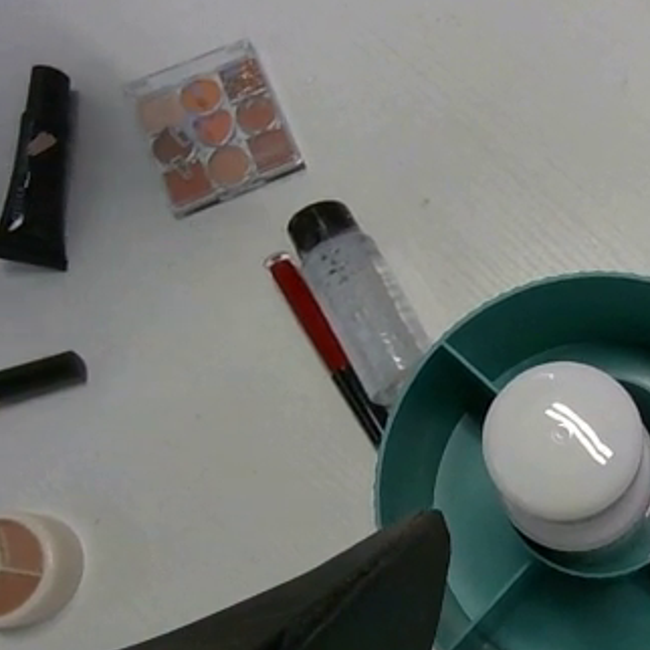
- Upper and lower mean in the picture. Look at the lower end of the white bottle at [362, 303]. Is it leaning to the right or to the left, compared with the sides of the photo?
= To the right.
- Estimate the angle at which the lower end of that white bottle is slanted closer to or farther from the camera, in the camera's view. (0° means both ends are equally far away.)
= Closer to the camera by 25°.
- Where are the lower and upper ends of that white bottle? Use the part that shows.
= [409, 395] and [311, 205]
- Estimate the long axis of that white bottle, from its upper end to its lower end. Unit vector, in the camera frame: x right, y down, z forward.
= [0.38, 0.83, -0.41]
